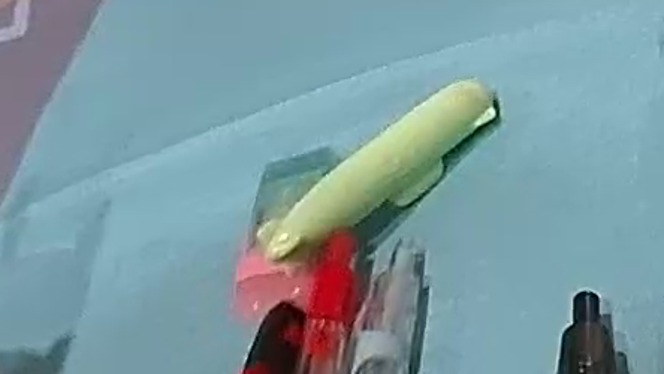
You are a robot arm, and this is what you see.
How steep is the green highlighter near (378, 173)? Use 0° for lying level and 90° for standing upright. 9 deg
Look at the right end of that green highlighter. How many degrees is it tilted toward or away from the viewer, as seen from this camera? 17 deg away from the viewer
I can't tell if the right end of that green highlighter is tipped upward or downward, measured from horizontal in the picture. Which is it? Upward
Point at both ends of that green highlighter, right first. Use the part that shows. (493, 94) and (267, 256)
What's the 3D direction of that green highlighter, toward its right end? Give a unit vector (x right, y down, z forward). (0.79, -0.57, 0.24)
